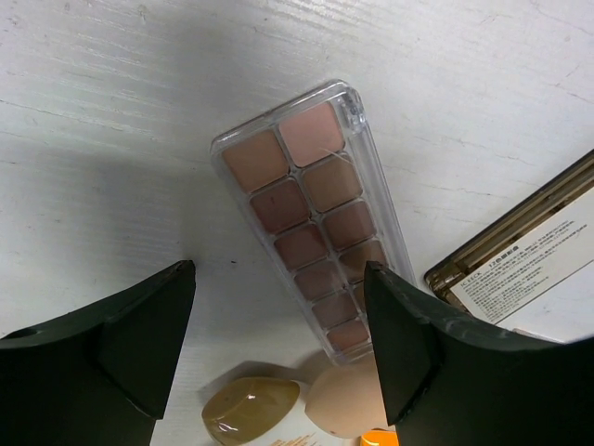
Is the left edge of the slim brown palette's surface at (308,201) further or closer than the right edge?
closer
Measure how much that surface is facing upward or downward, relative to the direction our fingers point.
19° up
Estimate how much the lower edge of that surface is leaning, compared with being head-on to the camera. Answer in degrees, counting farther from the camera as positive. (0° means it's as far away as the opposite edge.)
28
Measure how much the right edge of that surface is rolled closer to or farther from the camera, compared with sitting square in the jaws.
11° farther
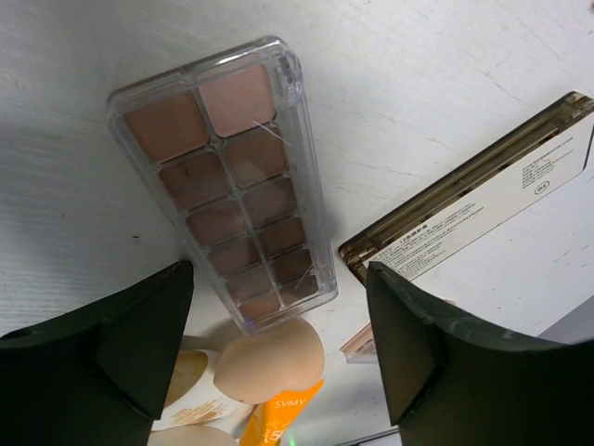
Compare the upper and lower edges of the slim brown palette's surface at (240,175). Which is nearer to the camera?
upper
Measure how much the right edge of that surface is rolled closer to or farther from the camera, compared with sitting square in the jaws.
20° farther
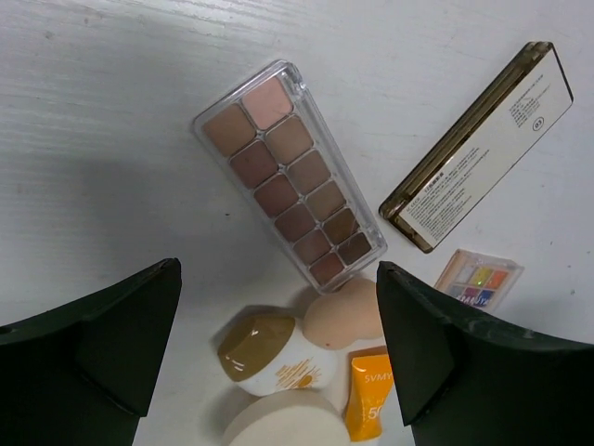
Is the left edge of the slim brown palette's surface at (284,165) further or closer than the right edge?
closer
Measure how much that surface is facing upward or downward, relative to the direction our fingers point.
22° up
